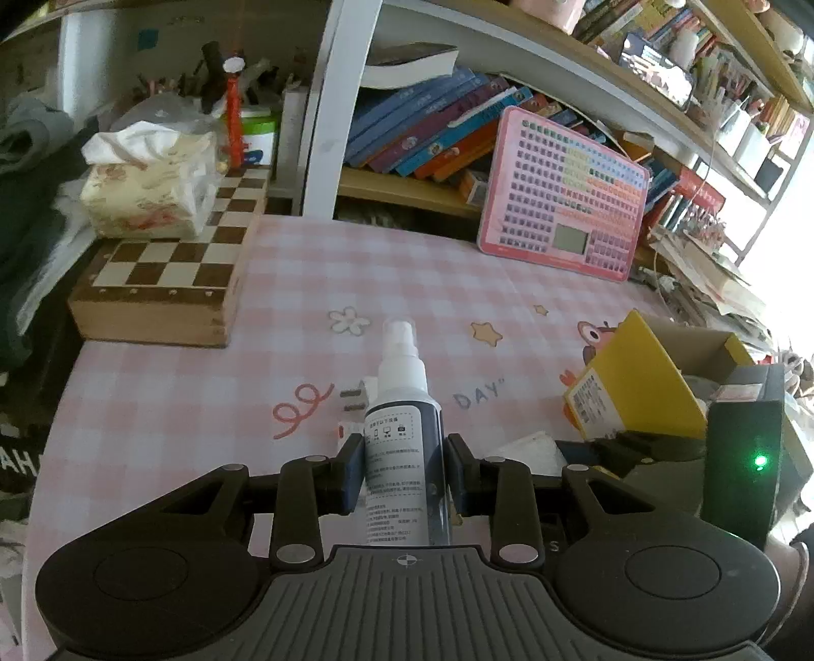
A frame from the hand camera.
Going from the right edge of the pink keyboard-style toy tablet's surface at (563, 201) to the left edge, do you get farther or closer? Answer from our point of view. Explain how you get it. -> Normal (right, down, forward): x=0.27, y=0.36, z=-0.89
Result: closer
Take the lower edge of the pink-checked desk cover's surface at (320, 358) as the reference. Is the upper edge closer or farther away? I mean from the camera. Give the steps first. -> Normal (right, down, forward): x=0.26, y=-0.70, z=-0.66
Result: farther away
